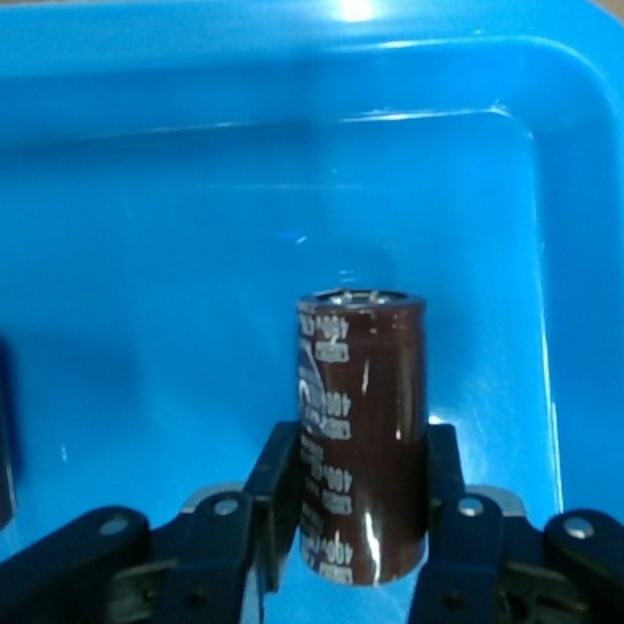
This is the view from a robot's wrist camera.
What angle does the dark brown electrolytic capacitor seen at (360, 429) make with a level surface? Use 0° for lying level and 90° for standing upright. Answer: 1°.
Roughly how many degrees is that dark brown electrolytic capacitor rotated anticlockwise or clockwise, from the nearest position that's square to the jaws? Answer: 1° clockwise.
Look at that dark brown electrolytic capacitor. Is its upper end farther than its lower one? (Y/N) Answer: N
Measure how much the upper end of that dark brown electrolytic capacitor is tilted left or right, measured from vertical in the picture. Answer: 0°.
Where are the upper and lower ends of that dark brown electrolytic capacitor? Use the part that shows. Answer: (359, 290) and (361, 586)
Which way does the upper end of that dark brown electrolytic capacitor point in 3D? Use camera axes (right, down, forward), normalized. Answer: [-0.02, -0.99, -0.14]
